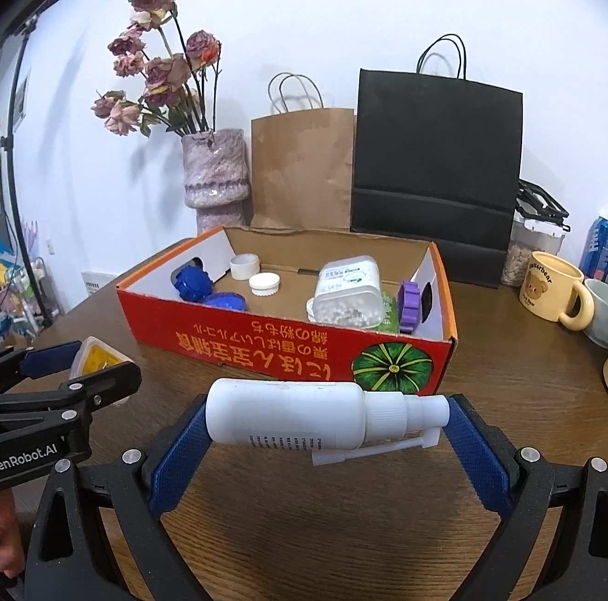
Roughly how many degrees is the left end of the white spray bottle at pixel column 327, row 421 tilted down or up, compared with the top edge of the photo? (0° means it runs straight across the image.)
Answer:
3 degrees up
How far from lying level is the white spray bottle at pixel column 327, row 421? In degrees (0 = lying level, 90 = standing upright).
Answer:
9 degrees
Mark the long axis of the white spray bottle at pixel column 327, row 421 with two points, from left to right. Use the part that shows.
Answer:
column 205, row 408 and column 449, row 420
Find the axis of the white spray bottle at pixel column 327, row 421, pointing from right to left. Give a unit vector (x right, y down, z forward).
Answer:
[-0.99, -0.11, -0.05]
